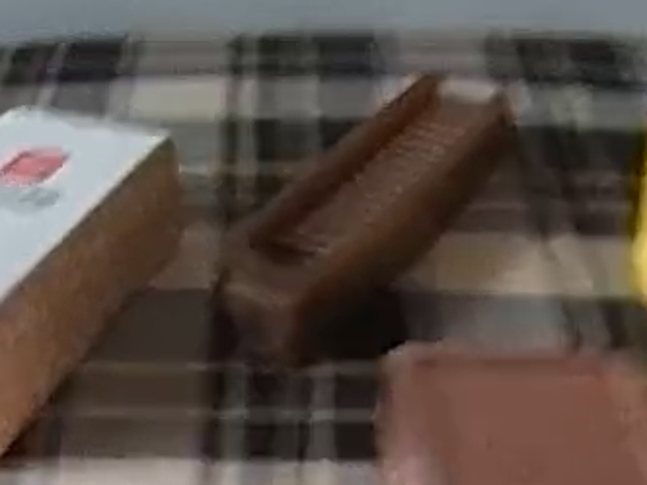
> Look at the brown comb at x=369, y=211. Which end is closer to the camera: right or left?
left
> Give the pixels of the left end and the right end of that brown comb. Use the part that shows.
x=242, y=334 and x=494, y=88
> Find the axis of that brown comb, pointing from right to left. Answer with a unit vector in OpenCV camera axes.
(-0.51, 0.49, -0.71)
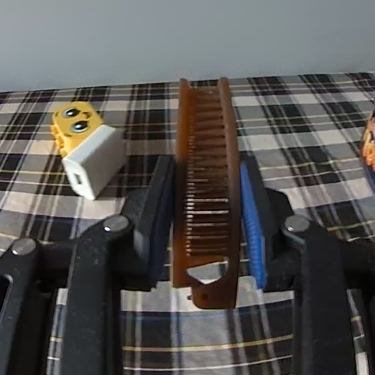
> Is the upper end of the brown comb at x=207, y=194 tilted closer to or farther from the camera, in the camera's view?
farther
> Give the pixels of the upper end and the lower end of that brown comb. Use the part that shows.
x=206, y=78 and x=209, y=309
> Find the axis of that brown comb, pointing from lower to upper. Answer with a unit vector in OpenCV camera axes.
(0.02, -0.95, 0.30)
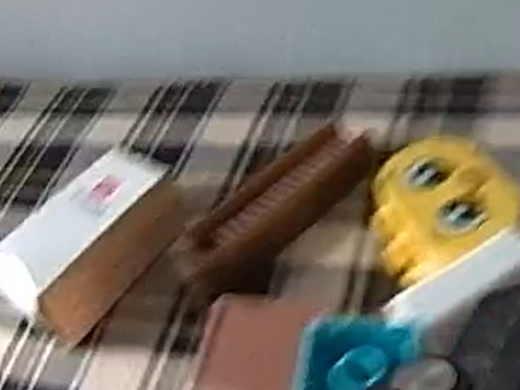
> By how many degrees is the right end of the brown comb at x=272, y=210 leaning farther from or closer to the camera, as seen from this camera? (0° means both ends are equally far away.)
24° farther
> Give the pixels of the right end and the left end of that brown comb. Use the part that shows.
x=363, y=132 and x=185, y=290
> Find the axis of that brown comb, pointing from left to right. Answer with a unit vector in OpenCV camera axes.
(0.71, -0.58, 0.40)
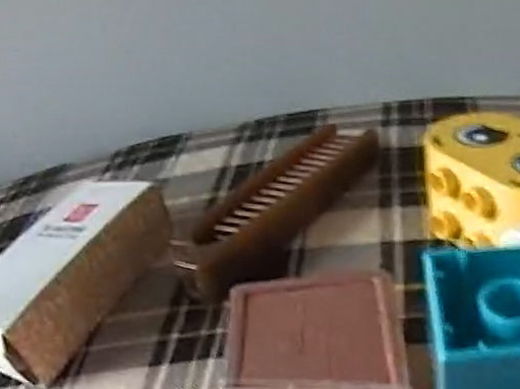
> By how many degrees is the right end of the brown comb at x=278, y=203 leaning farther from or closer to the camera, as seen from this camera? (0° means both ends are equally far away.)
40° farther
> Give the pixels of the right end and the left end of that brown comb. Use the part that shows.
x=371, y=126 and x=190, y=286
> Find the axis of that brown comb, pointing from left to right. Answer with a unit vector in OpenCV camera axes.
(0.60, -0.52, 0.61)
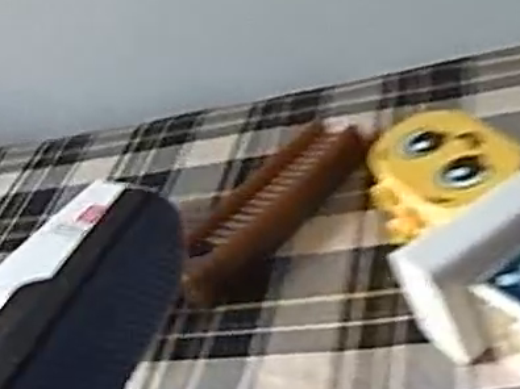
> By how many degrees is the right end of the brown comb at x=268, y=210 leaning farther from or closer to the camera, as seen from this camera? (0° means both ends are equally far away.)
28° farther
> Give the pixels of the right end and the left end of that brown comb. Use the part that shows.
x=355, y=125 and x=181, y=294
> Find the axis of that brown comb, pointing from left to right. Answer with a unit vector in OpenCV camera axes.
(0.64, -0.61, 0.47)
